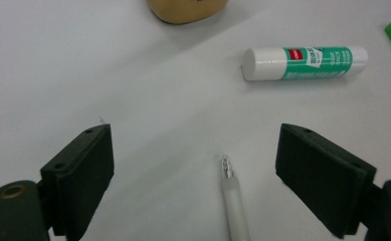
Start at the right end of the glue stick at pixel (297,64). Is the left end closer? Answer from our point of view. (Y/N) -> Y
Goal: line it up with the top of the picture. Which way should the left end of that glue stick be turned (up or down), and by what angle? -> turn it up by 1 degree
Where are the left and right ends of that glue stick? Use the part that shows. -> (242,65) and (366,62)
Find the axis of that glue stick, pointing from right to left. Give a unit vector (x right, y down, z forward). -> x=-0.98, y=0.05, z=-0.18
